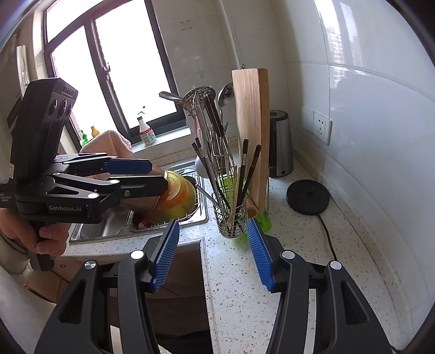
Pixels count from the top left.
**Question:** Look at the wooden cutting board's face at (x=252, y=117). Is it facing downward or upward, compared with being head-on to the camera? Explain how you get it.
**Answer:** Normal (right, down, forward): x=-0.99, y=0.16, z=-0.01
Result: downward

